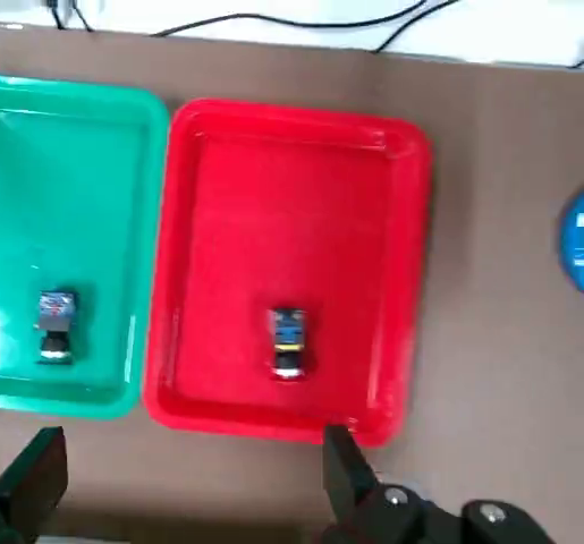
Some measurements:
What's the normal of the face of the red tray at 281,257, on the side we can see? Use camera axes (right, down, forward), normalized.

x=0.16, y=-0.01, z=-0.99

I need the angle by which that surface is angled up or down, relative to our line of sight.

3° up.

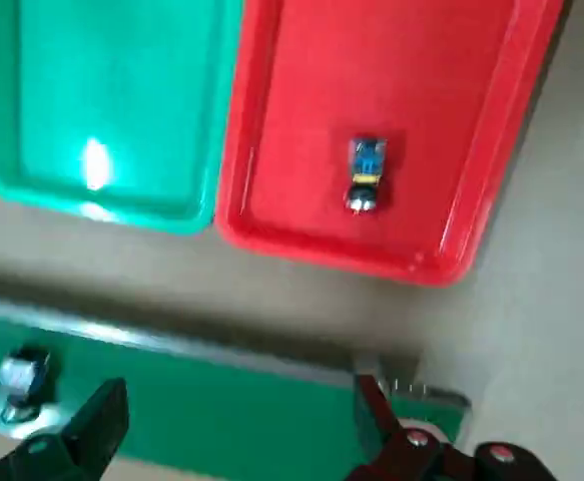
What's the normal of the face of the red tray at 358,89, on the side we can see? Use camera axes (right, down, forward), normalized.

x=-0.04, y=0.25, z=-0.97

